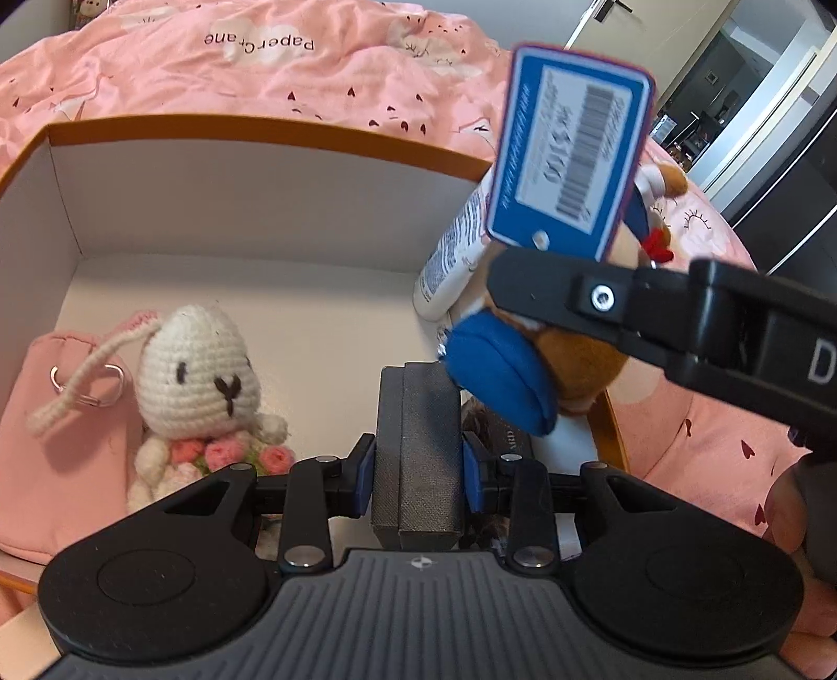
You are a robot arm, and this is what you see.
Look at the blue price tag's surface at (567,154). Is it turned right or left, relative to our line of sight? left
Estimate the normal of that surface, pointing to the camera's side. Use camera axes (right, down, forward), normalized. [-0.62, 0.43, -0.65]
